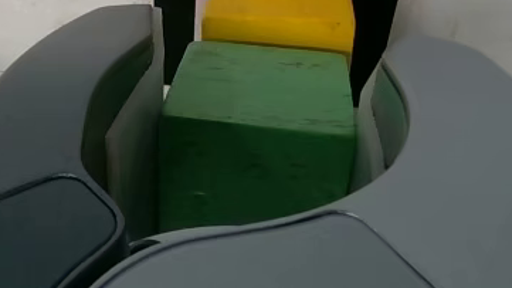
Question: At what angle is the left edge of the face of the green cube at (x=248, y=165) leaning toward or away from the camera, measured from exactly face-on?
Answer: Away from the camera by 2 degrees

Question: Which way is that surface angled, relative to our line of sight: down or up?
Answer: Down

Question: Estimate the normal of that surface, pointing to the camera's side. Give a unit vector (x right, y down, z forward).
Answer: (-0.02, 0.47, -0.88)

